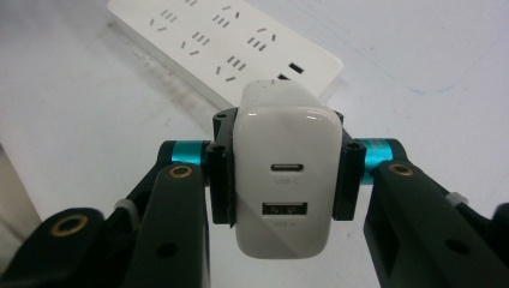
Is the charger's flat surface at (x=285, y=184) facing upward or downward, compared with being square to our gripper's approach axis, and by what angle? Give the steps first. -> Normal (right, down, forward): (-0.04, 0.32, -0.95)
Fingers: (-0.01, -0.31, 0.95)
Result: Downward by 1 degree
